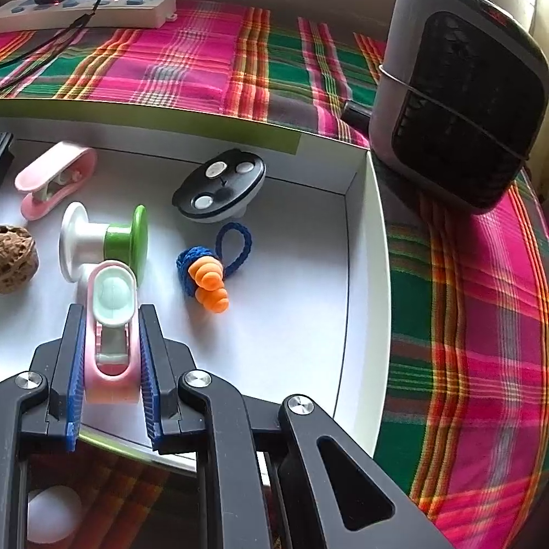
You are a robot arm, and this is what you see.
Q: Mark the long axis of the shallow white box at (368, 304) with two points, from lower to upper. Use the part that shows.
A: (345, 453) and (357, 153)
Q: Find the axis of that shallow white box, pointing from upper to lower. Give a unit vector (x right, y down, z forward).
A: (-0.12, 0.88, -0.45)
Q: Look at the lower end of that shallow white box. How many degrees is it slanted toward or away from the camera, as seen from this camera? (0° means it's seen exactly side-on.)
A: 27 deg toward the camera
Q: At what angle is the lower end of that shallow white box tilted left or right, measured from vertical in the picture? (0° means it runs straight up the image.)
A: 2 deg left
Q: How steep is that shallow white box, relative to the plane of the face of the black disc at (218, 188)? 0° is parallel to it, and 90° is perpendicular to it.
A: 6 deg
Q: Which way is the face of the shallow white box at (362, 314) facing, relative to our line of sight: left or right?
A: left
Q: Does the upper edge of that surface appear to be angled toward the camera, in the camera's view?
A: no
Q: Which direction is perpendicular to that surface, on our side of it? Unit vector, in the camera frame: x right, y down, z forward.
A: (-0.96, -0.22, -0.18)
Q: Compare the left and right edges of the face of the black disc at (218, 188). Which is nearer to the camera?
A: the right edge
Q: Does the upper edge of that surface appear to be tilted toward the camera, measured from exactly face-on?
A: no
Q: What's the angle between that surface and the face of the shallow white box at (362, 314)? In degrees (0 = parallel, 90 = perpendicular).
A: 62 deg
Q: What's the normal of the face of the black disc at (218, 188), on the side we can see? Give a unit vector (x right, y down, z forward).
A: (-0.22, -0.55, -0.80)
